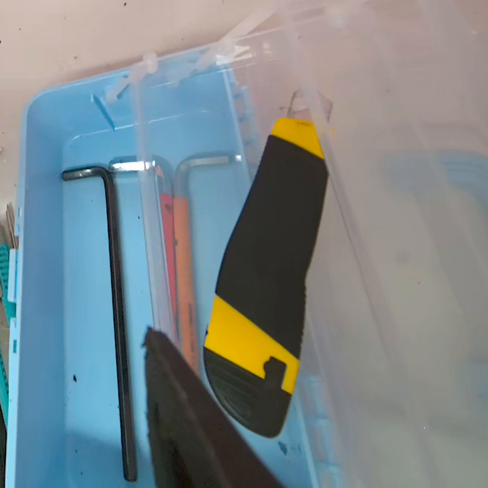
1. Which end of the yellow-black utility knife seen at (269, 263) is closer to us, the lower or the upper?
Lower.
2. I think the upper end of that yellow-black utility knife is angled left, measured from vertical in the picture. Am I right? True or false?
False.
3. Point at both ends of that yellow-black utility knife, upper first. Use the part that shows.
(301, 120) and (234, 421)
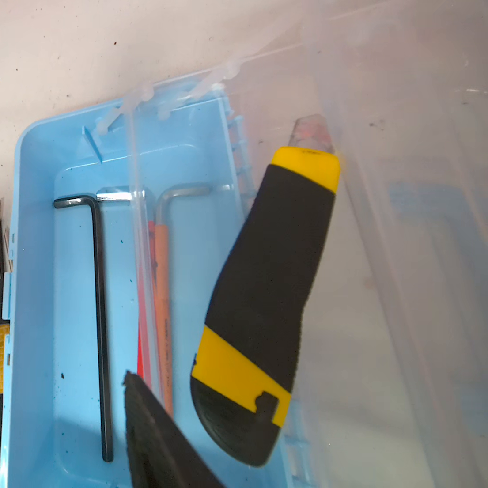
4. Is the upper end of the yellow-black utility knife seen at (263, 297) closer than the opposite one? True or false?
False.
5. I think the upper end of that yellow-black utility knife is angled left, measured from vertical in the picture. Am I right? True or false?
False.
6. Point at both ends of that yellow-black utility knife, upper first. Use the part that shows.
(305, 147) and (219, 448)
